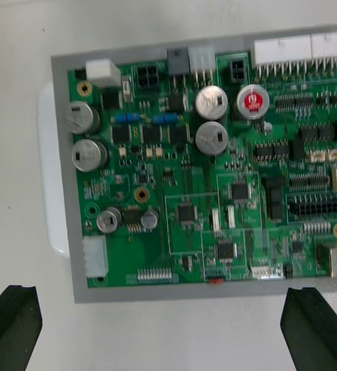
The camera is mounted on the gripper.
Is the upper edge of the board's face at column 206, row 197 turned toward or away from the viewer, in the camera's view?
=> Toward
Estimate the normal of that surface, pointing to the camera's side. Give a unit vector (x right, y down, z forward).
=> (-0.06, 0.16, -0.99)
